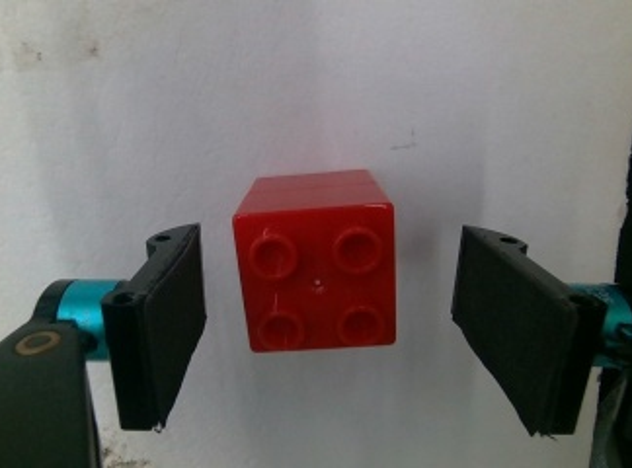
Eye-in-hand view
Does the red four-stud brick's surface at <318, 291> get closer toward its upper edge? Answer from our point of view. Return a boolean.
True

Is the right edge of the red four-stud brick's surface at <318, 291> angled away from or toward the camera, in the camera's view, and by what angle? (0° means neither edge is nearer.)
3 deg away

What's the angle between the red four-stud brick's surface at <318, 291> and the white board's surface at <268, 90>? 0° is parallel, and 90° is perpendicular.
1 deg

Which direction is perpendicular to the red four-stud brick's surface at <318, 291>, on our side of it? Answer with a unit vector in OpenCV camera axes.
x=0.04, y=0.26, z=-0.96

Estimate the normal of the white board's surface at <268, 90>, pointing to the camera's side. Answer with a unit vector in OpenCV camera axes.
x=0.03, y=0.26, z=-0.96

